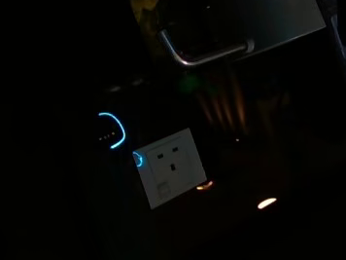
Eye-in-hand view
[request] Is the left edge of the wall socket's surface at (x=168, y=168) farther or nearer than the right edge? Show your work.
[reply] Normal (right, down, forward): x=0.26, y=0.03, z=-0.97
Result: Nearer
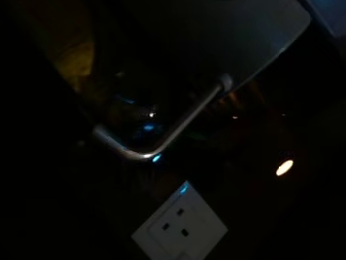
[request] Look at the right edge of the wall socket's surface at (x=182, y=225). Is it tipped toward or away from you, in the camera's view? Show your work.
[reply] Normal (right, down, forward): x=0.24, y=-0.05, z=-0.97
Result: Away
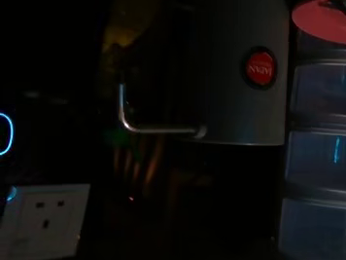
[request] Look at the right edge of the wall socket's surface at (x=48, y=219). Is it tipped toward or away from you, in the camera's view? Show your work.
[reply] Normal (right, down, forward): x=0.41, y=0.09, z=-0.91
Result: Away
